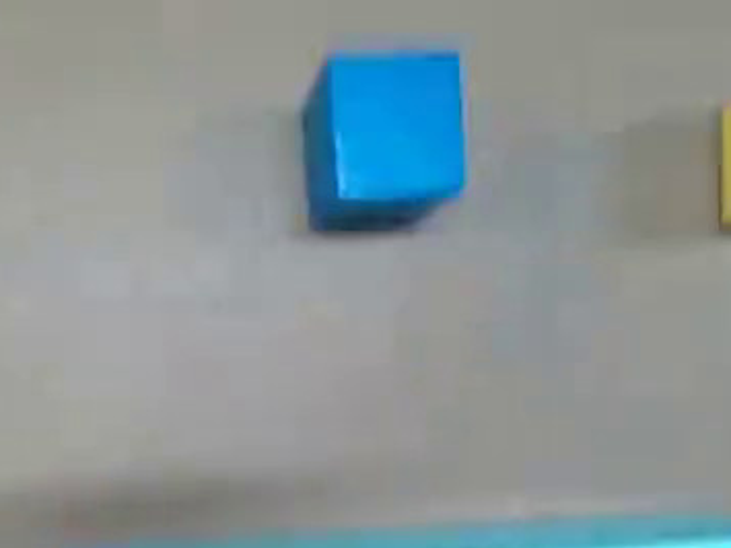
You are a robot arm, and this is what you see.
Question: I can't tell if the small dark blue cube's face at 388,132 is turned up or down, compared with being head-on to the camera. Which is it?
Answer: up

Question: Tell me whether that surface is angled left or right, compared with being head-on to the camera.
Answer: right

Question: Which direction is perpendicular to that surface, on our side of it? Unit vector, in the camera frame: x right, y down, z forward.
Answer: x=0.21, y=-0.15, z=-0.97

